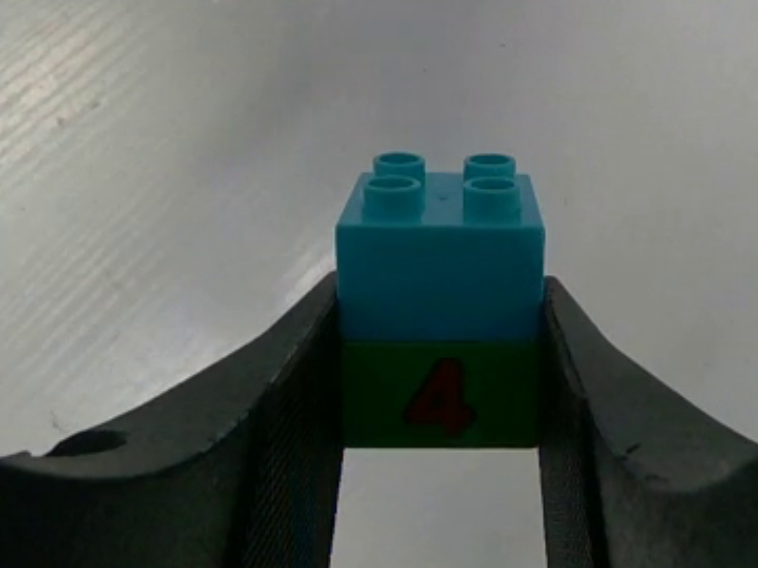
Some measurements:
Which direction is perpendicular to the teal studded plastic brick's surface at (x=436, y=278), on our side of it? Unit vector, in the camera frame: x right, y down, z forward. [-0.09, 0.39, -0.92]
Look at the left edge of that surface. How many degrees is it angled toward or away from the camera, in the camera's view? 2° away from the camera.
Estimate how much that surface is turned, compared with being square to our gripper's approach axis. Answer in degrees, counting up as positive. 34
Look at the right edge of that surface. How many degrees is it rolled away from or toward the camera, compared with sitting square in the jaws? 2° away from the camera.
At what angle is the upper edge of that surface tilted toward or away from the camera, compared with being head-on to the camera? 23° toward the camera.
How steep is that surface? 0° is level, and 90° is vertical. 19°.
